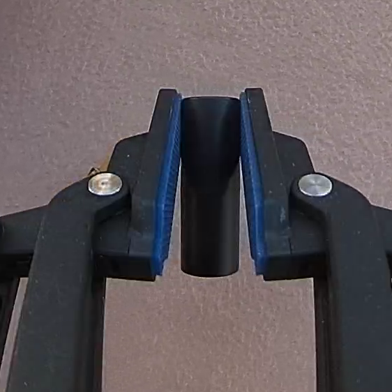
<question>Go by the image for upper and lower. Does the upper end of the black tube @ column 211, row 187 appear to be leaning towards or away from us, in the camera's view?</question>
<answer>towards</answer>
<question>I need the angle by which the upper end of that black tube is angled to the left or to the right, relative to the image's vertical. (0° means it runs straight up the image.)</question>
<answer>0°</answer>
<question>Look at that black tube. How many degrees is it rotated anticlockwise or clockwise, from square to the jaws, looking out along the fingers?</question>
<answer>0°</answer>
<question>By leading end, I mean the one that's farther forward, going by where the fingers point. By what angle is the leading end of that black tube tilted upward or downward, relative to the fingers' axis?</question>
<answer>up by 59°</answer>
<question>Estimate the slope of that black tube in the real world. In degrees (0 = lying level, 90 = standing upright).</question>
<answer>12°</answer>
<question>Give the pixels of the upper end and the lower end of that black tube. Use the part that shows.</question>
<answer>column 211, row 97 and column 211, row 277</answer>
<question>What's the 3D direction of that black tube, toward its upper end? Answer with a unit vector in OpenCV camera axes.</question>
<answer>(0.00, -0.98, -0.20)</answer>
